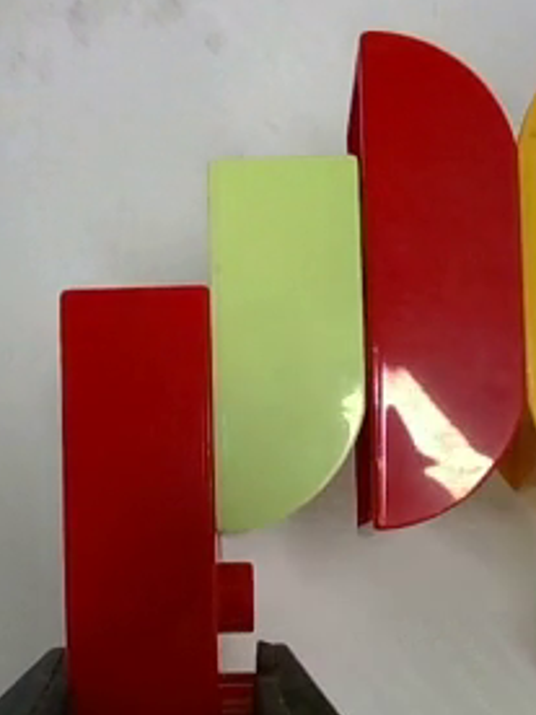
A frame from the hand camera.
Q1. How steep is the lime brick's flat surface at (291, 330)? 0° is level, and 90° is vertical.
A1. 11 degrees.

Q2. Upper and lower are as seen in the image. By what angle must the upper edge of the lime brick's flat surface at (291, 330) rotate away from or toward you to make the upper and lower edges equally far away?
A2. Turn it 13 degrees toward me.

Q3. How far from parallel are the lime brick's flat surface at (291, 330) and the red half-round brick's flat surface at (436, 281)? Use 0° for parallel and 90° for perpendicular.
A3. 2 degrees.

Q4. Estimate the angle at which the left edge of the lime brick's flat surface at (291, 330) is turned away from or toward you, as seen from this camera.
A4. 1 degree toward me.

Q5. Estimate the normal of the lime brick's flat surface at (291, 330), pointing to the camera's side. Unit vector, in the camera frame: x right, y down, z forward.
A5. x=0.00, y=-0.20, z=-0.98

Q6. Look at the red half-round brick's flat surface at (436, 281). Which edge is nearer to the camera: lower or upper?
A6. The lower edge.

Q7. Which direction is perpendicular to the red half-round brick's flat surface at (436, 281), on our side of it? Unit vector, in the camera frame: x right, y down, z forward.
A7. x=-0.03, y=-0.20, z=-0.98

